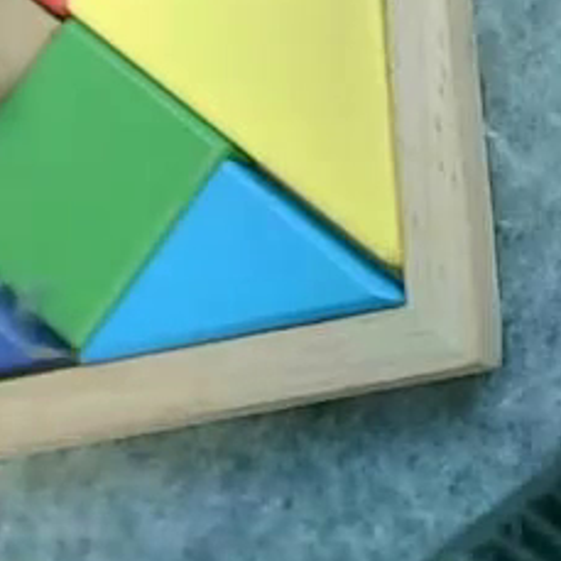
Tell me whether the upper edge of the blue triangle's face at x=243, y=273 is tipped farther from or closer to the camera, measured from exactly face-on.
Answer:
farther
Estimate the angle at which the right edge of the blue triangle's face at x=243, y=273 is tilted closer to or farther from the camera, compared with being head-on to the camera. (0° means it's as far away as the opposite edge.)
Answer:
closer by 35°
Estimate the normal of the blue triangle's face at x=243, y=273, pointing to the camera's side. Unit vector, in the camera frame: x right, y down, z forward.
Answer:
x=-0.55, y=-0.13, z=-0.83
